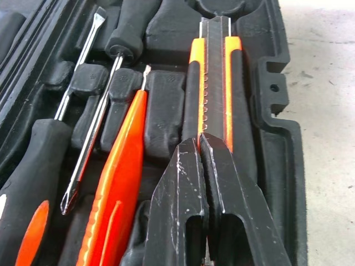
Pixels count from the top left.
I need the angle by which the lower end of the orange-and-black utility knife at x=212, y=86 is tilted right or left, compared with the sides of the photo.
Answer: Left by 6°.
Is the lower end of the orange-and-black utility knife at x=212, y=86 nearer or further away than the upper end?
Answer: Nearer.
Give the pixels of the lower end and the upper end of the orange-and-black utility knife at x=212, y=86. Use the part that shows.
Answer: x=205, y=148 and x=219, y=16
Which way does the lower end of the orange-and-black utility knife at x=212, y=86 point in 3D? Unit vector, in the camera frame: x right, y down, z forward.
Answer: (-0.15, 0.90, -0.41)
